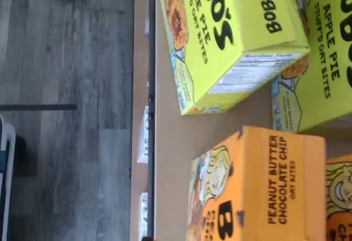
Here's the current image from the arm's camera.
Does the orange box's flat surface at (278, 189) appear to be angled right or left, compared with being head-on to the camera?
right
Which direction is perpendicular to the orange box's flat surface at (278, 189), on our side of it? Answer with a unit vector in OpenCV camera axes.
x=0.13, y=-0.27, z=-0.95
